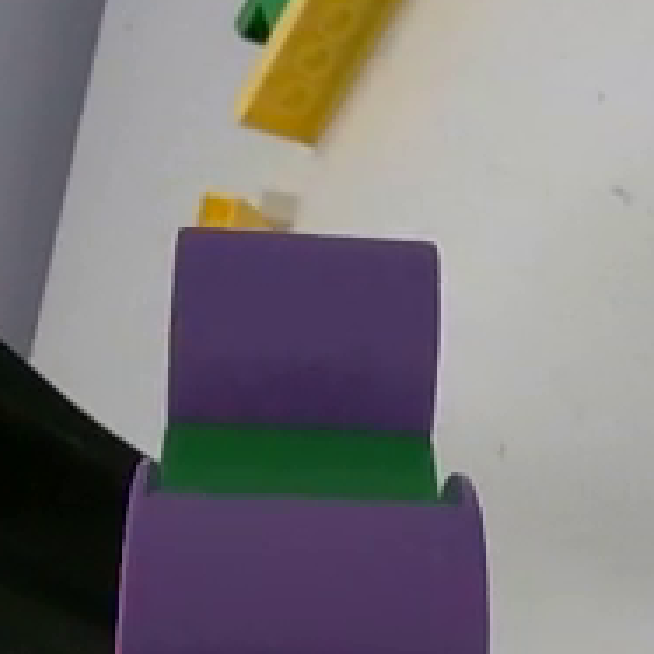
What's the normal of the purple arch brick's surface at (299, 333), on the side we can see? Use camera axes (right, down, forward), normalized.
[0.11, -0.38, -0.92]
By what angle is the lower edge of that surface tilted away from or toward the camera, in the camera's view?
Toward the camera by 22°
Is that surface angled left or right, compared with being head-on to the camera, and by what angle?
Right by 6°
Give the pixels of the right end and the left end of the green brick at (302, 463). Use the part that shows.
(440, 471) and (163, 455)
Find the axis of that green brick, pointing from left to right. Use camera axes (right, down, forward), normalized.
[1.00, 0.06, 0.03]
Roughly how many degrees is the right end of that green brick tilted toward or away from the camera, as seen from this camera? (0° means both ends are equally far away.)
Away from the camera by 1°
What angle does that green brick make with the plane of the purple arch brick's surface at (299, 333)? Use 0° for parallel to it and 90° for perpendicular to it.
3°
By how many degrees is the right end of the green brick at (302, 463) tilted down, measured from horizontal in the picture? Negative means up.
3
